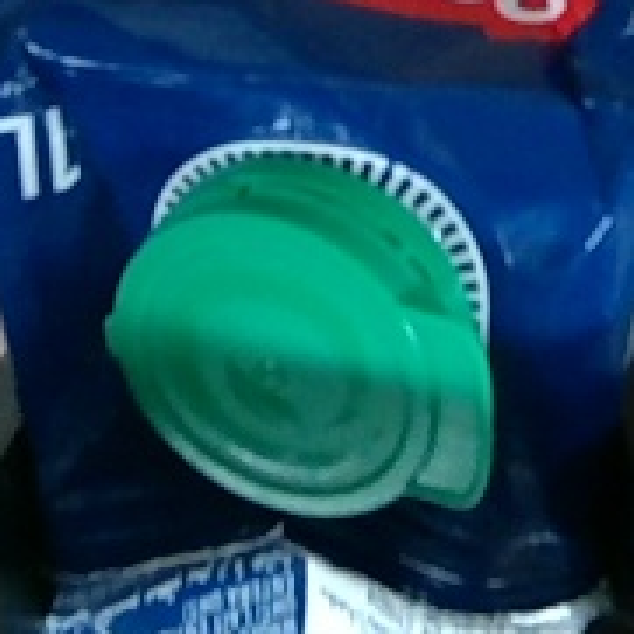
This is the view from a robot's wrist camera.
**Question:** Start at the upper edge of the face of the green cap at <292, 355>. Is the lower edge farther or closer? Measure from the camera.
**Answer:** farther

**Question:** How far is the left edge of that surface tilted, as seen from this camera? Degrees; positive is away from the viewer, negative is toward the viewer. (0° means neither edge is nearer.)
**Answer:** 16

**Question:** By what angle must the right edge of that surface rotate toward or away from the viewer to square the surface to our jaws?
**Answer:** turn it away from the viewer by 9°

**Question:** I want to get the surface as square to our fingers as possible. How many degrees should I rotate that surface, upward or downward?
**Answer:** turn it up by 8°

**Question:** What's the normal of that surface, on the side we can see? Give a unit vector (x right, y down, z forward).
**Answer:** (-0.22, 0.54, -0.81)

